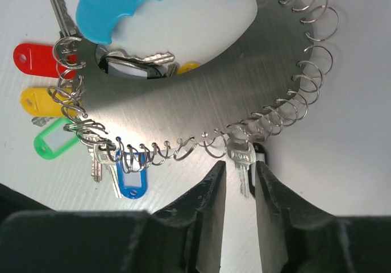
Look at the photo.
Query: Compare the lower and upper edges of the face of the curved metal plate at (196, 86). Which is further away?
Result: The lower edge
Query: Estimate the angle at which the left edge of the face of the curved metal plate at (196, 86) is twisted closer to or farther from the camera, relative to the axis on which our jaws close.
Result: Farther from the camera by 4°
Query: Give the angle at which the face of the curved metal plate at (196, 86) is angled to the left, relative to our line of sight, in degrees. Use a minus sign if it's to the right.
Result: 14
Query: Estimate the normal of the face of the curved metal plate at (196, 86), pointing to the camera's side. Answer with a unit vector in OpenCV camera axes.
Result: x=-0.23, y=0.34, z=-0.91
